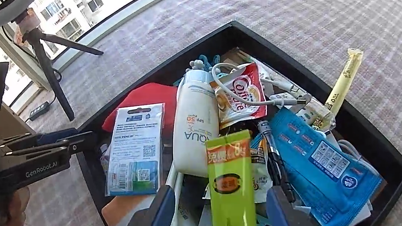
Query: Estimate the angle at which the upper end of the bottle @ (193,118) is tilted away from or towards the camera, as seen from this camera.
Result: 48 degrees away.
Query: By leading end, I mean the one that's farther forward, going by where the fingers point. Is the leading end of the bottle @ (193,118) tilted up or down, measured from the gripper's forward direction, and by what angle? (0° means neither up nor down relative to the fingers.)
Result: 35 degrees up.
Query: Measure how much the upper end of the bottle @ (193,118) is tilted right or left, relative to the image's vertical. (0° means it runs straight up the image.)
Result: 4 degrees right.
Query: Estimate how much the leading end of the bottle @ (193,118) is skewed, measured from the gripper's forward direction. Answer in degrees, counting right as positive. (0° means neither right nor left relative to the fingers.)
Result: -2
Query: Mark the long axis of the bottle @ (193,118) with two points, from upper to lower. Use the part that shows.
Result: (198,60) and (190,176)
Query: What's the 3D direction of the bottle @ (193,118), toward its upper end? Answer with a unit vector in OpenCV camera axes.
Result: x=0.03, y=-0.70, z=0.71
